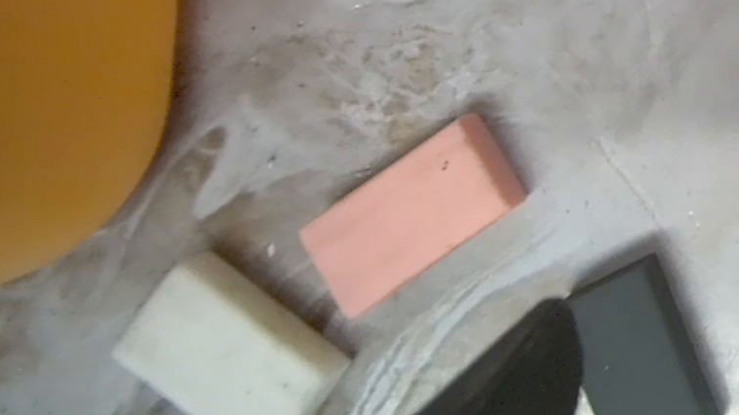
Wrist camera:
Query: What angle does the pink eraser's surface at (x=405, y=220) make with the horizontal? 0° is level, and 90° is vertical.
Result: 1 deg.
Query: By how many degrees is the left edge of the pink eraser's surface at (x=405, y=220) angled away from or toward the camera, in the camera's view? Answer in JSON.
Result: {"direction": "away", "degrees": 33}
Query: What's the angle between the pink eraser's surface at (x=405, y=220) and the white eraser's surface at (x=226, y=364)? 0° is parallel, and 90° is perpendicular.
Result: 2 deg.
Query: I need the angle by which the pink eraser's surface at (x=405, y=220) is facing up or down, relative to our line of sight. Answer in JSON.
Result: {"direction": "down", "degrees": 17}
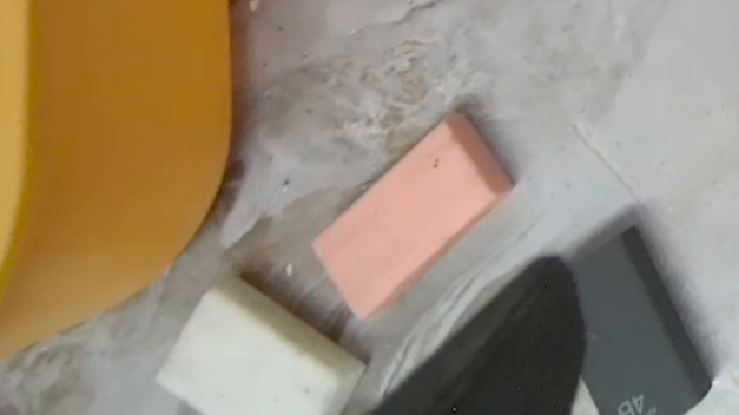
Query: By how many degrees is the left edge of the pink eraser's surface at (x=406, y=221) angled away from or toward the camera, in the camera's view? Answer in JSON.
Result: {"direction": "away", "degrees": 34}
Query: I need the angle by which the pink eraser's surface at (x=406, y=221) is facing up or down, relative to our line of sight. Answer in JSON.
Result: {"direction": "down", "degrees": 13}
